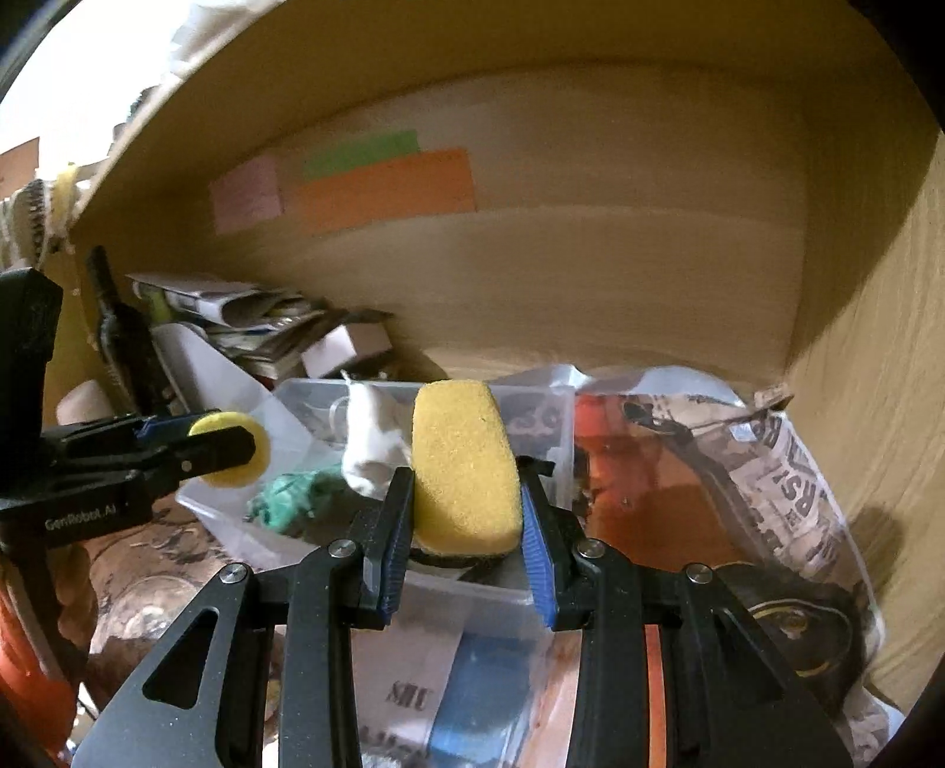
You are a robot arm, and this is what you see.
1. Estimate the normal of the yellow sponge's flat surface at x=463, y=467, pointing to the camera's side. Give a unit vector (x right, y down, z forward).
x=-0.02, y=-0.73, z=-0.68
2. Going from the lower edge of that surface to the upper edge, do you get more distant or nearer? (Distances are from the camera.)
more distant
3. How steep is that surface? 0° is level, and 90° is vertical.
14°
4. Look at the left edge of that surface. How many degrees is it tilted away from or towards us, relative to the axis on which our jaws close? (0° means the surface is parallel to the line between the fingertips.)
2° away
